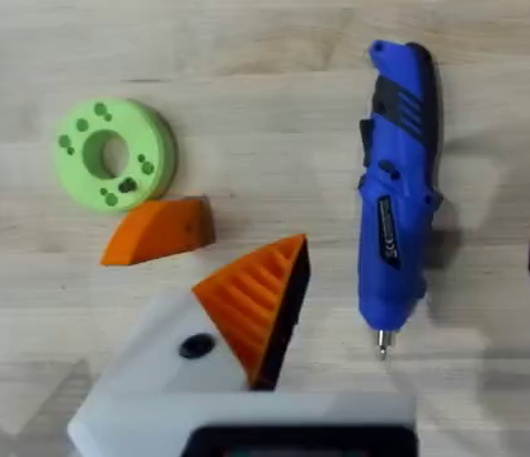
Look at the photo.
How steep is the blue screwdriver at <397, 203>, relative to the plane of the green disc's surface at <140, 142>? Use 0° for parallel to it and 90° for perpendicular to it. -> 3 deg.
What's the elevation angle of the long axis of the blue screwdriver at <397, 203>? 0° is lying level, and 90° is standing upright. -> 3 deg.
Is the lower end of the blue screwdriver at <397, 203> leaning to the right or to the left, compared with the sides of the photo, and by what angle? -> Left by 5 deg.
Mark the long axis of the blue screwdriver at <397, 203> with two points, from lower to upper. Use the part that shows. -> <382, 358> and <412, 43>
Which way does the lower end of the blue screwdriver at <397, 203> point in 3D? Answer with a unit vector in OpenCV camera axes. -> (-0.08, 0.99, 0.06)
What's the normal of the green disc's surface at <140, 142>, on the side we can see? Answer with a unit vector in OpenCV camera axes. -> (-0.37, 0.08, -0.93)
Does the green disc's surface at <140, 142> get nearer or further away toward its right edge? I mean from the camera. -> Nearer.
